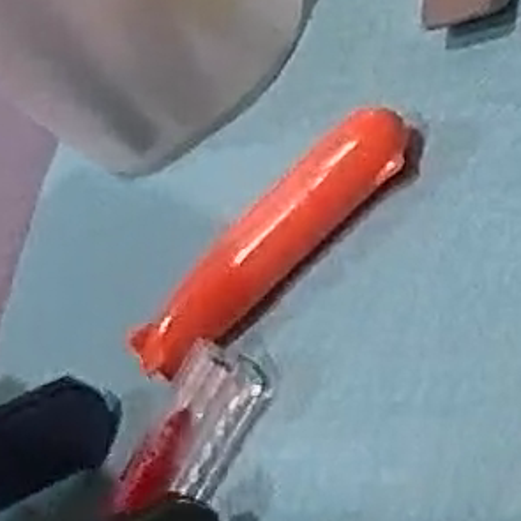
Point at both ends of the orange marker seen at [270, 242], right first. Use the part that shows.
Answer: [401, 120] and [145, 369]
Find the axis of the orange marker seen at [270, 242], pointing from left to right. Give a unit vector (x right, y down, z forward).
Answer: [0.70, -0.65, -0.31]
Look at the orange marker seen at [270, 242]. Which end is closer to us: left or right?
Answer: right
